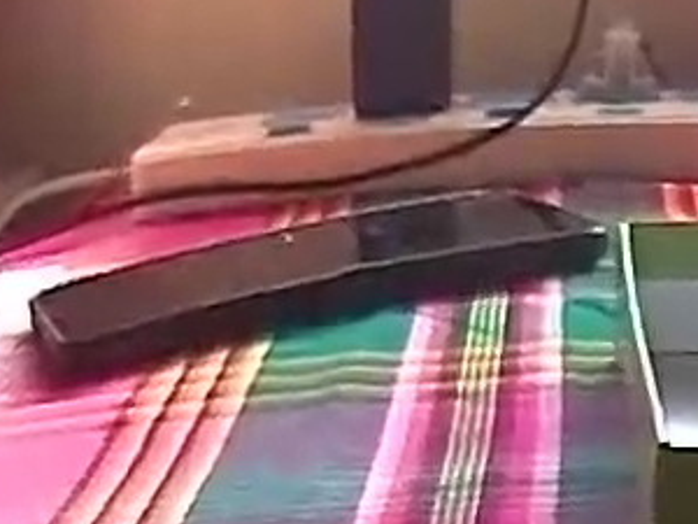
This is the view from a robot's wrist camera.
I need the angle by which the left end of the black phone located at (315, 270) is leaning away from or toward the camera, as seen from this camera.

18° toward

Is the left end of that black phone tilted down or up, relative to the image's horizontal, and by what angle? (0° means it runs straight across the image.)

12° down

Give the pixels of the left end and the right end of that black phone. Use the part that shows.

(33, 344) and (602, 221)

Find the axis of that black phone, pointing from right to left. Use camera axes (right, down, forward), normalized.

x=-0.93, y=0.16, z=-0.32

